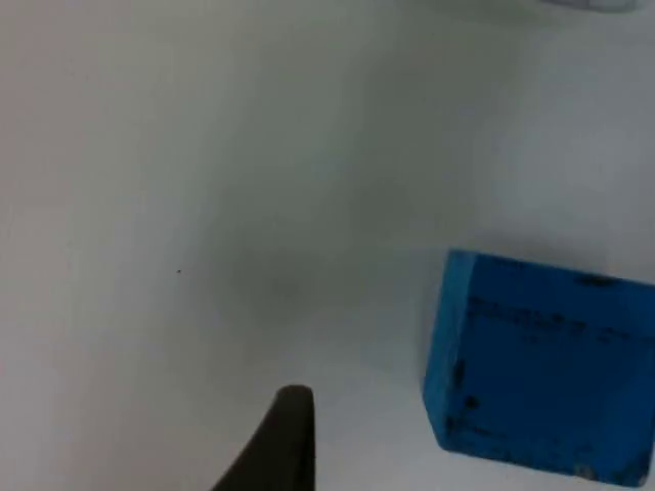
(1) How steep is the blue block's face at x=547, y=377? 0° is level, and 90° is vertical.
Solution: 2°.
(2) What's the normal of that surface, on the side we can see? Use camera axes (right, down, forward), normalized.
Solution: [-0.09, -0.02, -1.00]
